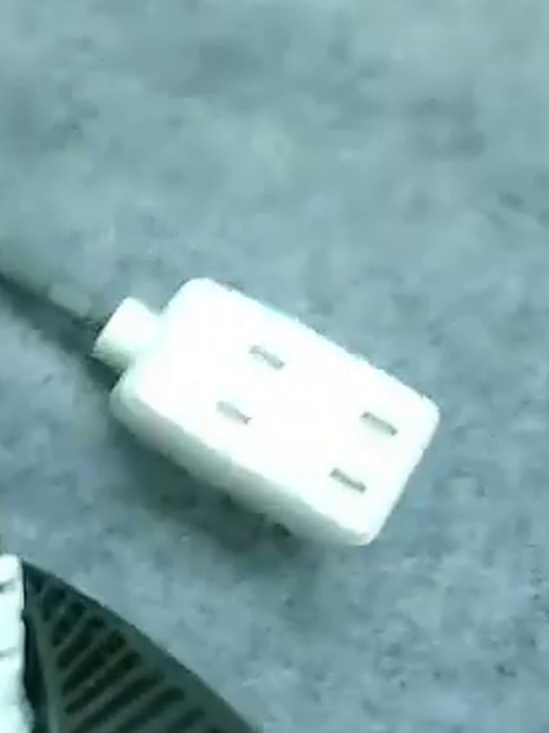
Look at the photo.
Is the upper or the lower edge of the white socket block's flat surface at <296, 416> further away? the upper edge
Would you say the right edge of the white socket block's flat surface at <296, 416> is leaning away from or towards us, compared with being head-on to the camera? away from us
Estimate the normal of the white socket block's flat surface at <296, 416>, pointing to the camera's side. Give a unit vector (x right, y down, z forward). x=0.34, y=-0.23, z=-0.91
